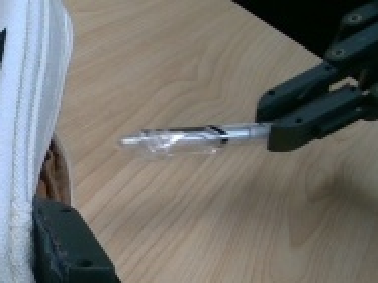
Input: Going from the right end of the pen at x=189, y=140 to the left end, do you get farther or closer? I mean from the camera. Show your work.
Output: Ends: left x=120, y=146; right x=267, y=133
Axis, right to left (right, down, forward): [-0.71, 0.04, -0.70]
Result: closer
